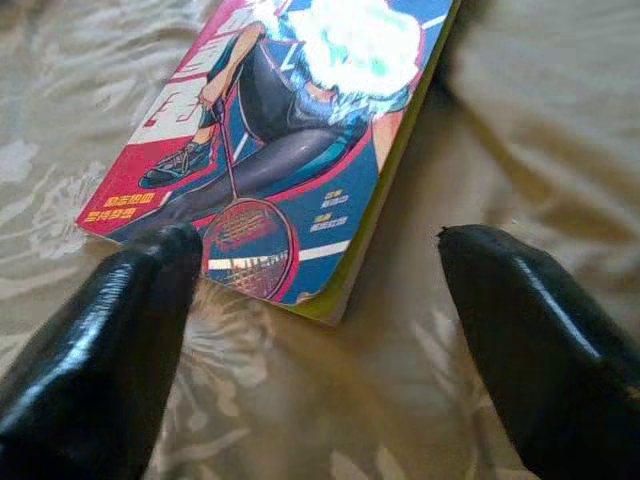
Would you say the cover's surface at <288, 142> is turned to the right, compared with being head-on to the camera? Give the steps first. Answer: Normal (right, down, forward): (-0.34, -0.43, -0.84)
Result: no
